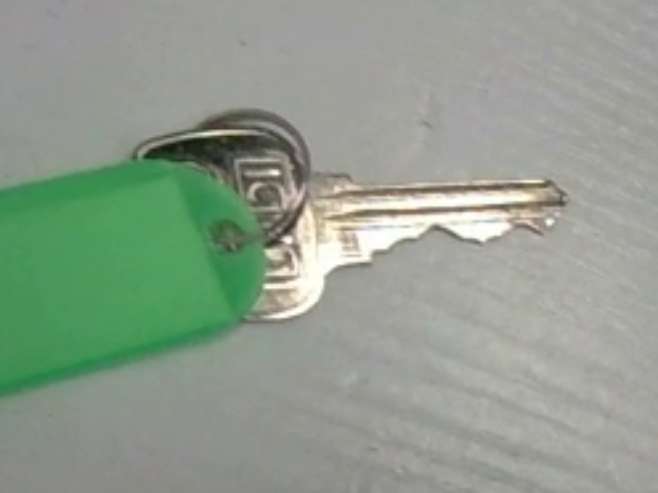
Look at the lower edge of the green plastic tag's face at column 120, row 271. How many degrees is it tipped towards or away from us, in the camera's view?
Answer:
towards by 4 deg
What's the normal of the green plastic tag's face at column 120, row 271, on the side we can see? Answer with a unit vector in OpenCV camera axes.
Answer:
[0.05, -0.11, -0.99]
